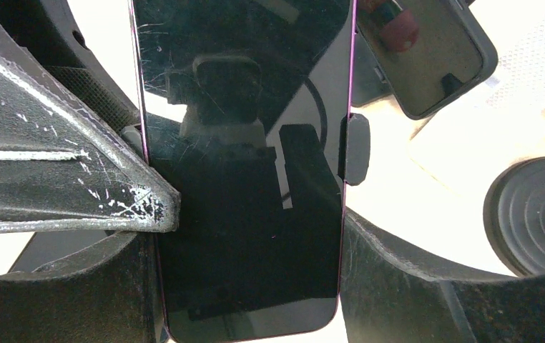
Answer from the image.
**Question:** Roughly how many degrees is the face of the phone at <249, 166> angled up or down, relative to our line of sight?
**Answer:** 11 degrees down

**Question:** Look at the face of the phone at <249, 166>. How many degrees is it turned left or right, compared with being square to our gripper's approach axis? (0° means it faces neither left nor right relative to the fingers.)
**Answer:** 9 degrees right

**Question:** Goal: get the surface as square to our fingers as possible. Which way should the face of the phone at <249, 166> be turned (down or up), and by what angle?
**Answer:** turn it 39 degrees down

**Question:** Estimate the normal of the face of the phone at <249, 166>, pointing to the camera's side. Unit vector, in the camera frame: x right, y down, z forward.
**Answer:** [0.17, 0.20, -0.97]

